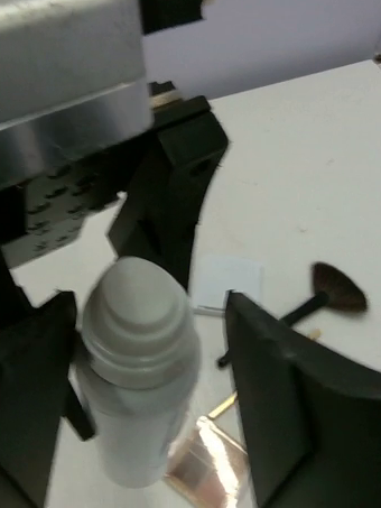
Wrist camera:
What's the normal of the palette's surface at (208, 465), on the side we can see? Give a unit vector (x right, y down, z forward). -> x=0.04, y=-0.57, z=-0.82
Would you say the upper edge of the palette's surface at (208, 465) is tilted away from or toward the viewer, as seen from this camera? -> Away.
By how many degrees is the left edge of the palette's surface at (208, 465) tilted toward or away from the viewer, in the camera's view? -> Toward by 4°.
